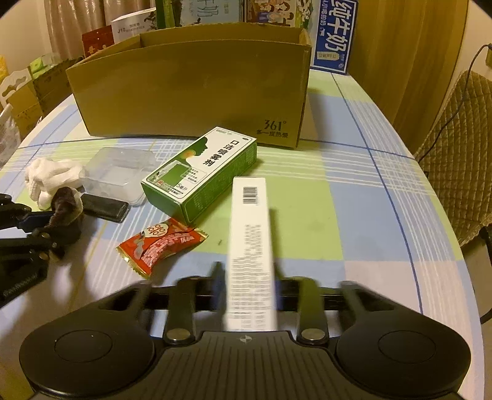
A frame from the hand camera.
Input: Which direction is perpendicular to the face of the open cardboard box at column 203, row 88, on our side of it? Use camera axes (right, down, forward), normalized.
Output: [-0.19, 0.75, -0.63]
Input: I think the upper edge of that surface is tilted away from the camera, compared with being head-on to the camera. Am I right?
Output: No
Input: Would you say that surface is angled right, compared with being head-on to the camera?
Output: No
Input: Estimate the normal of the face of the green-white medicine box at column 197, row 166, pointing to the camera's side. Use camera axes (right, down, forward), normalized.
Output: [0.00, -0.68, -0.73]
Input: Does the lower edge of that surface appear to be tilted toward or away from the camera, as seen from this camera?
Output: Toward
